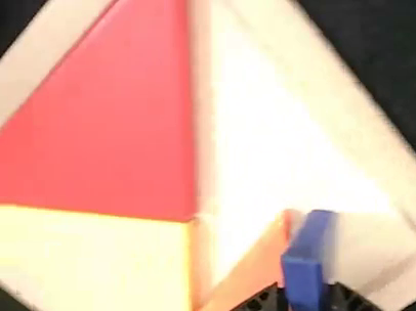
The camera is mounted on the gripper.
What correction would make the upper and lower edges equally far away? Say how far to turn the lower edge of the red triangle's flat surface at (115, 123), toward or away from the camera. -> turn it toward the camera by 11 deg
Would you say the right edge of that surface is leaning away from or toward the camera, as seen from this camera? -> toward
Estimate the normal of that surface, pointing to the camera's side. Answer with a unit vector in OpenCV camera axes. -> (-0.23, 0.23, -0.95)
